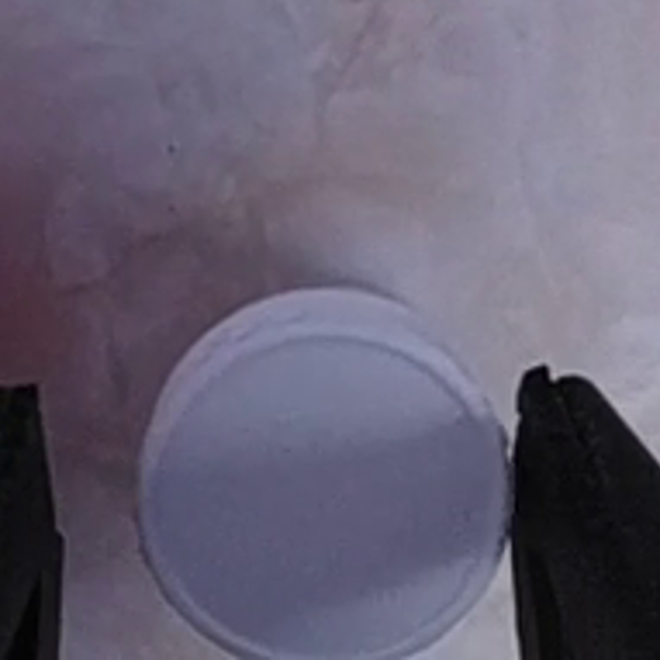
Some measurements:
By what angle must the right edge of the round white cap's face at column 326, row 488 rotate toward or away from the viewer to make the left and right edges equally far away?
turn it 2° toward the viewer
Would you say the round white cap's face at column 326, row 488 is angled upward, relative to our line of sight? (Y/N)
N
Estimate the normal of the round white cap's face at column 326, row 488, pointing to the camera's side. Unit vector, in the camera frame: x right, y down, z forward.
[0.03, 0.13, -0.99]
